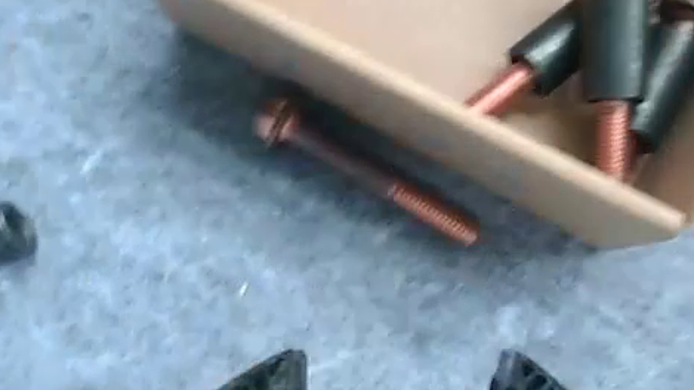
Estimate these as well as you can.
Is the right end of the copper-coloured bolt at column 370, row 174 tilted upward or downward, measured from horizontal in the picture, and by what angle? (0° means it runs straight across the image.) 30° downward
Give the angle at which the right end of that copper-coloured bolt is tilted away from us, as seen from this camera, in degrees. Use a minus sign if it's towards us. -2
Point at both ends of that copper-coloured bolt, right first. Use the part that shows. column 478, row 237 and column 260, row 110
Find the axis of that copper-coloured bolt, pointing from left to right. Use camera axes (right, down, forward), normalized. x=0.86, y=0.50, z=-0.06
